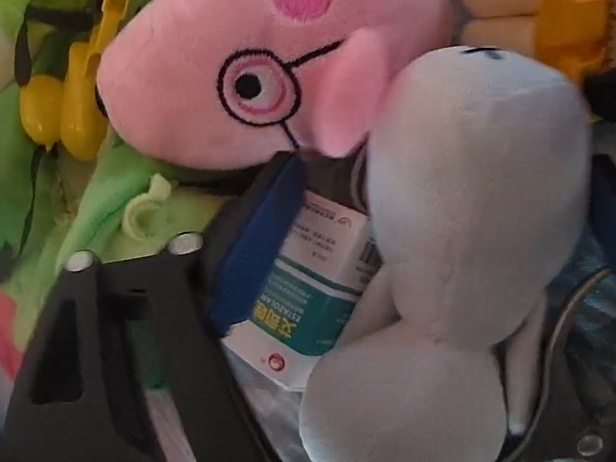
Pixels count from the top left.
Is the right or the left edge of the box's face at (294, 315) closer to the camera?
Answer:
The right edge.
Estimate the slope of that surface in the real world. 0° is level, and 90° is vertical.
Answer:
5°.
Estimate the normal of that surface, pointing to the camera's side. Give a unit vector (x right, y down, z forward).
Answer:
(-0.49, -0.14, -0.86)
